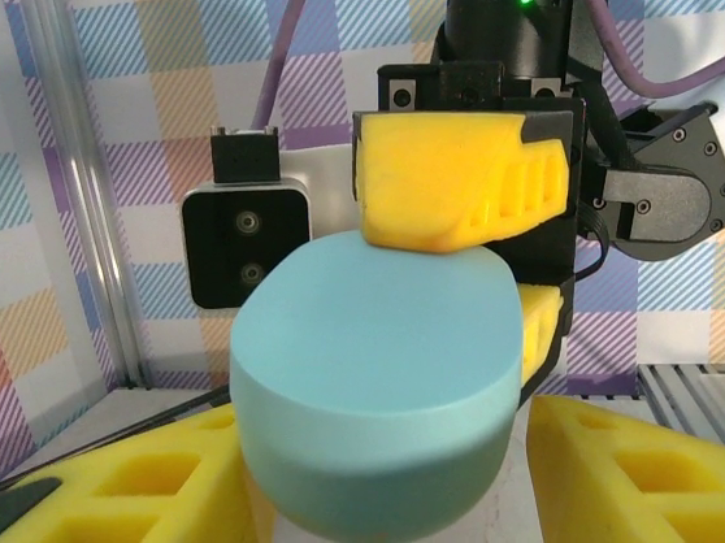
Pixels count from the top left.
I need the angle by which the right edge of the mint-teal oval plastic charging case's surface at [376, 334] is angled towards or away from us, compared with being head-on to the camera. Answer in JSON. {"direction": "away", "degrees": 3}
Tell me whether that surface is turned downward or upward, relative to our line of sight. Up
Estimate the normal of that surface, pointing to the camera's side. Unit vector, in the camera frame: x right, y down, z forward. (0.02, -0.89, -0.46)
